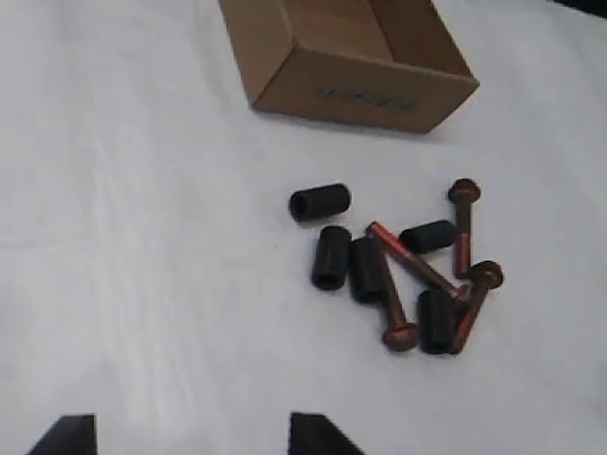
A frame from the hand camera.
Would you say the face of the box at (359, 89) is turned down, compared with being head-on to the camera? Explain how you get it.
Normal (right, down, forward): [0.23, 0.84, -0.49]
Result: Yes
